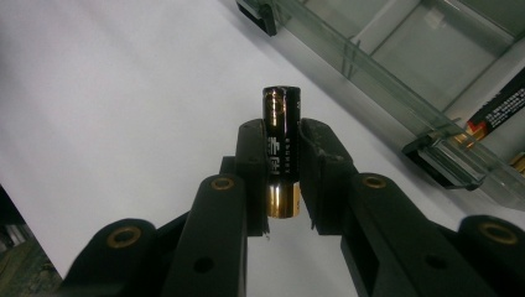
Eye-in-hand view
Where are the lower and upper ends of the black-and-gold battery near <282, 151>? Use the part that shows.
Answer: <285, 217> and <279, 86>
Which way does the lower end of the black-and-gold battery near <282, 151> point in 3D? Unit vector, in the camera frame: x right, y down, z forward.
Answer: [0.05, 0.99, 0.11]
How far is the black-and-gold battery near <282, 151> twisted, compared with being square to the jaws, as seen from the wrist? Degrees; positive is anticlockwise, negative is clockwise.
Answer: 3
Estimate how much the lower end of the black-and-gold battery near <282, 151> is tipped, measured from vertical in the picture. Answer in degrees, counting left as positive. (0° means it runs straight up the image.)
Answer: -3
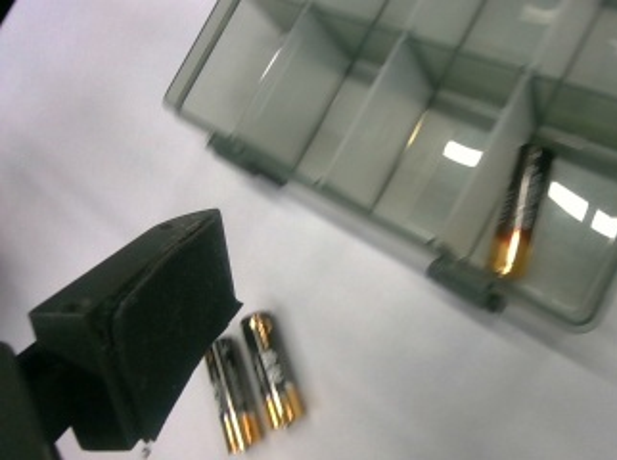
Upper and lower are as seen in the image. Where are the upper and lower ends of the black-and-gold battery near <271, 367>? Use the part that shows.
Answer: <254, 313> and <288, 424>
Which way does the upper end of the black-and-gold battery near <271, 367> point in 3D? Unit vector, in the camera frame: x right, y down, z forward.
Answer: [-0.31, -0.87, 0.38]
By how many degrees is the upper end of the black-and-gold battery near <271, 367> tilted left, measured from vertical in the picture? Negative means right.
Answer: 17
